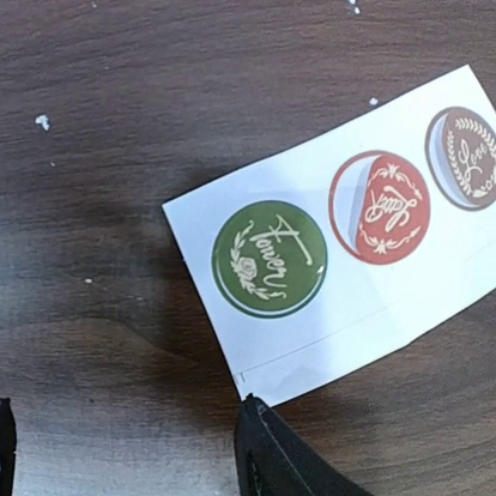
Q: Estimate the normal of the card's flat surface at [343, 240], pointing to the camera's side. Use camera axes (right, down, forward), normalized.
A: (0.04, -0.02, -1.00)
